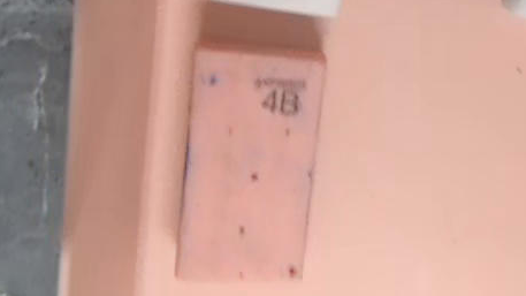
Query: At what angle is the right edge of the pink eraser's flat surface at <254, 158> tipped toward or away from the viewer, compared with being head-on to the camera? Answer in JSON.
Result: {"direction": "away", "degrees": 1}
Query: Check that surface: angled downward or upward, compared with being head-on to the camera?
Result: Down.
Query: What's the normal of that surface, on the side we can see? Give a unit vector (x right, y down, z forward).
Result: (0.03, 0.30, -0.95)
